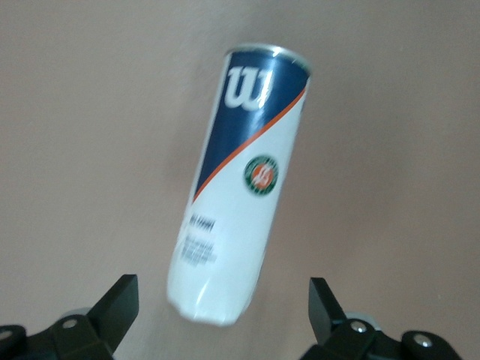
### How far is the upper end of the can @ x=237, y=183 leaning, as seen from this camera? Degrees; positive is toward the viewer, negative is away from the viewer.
2

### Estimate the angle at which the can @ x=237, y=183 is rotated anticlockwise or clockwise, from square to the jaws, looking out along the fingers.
clockwise by 16 degrees

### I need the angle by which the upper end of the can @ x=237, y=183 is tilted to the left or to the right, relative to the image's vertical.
right by 14 degrees

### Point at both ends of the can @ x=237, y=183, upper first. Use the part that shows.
x=273, y=45 and x=202, y=323

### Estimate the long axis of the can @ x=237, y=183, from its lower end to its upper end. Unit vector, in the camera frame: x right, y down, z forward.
(0.25, -0.97, -0.01)

